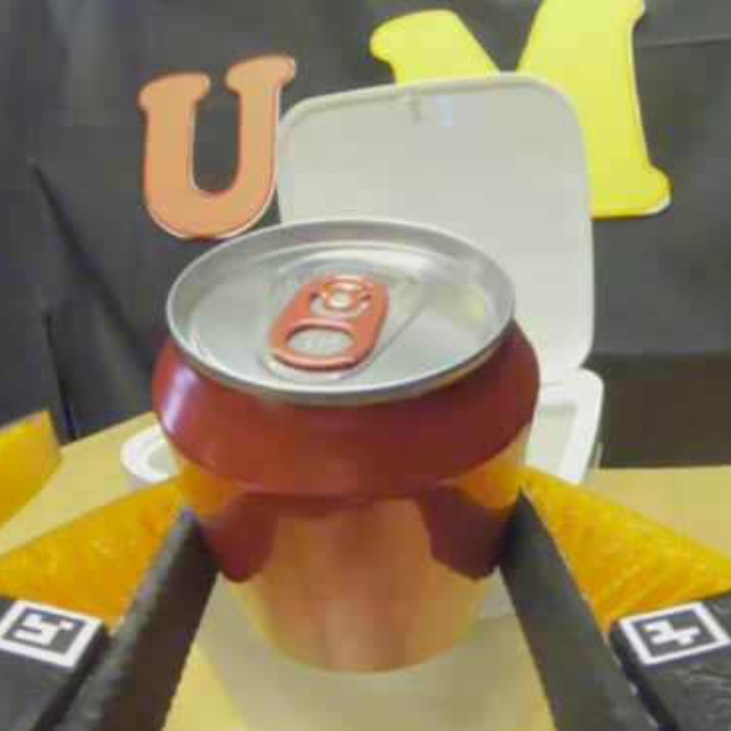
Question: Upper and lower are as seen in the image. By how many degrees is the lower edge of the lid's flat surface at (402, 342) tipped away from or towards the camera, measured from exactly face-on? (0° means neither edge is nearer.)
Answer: towards by 44 degrees

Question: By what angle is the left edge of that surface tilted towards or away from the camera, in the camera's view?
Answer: 0 degrees

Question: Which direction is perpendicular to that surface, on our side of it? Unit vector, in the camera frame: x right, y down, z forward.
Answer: [-0.03, -0.66, -0.75]

